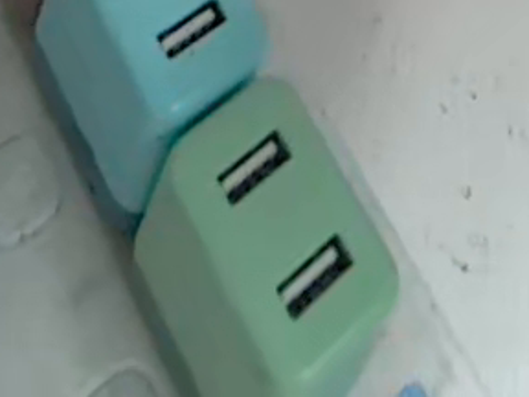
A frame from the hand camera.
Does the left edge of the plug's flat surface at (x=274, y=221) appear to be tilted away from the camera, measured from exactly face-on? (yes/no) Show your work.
Normal (right, down, forward): [0.16, -0.33, -0.93]
Result: no
